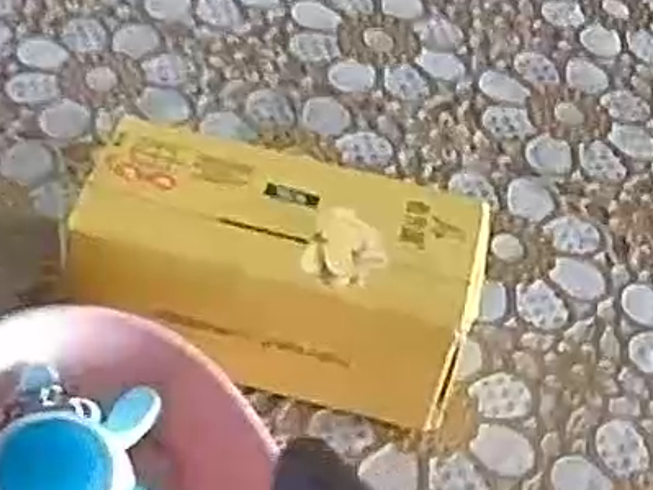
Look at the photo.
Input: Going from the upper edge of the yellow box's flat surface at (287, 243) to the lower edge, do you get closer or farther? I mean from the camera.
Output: closer
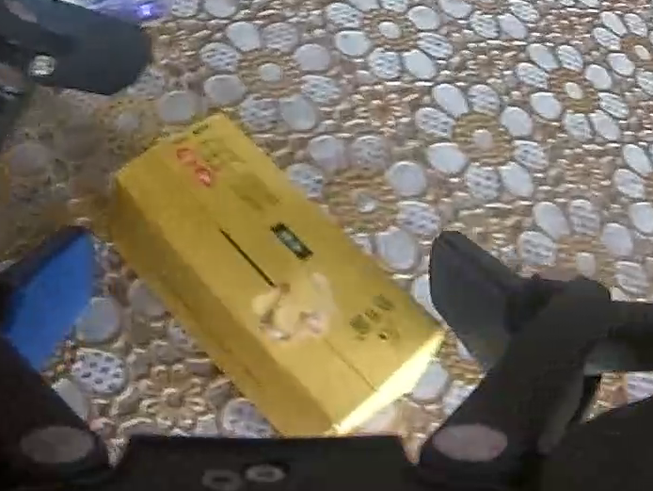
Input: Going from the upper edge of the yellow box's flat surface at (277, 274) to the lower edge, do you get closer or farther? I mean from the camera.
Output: closer
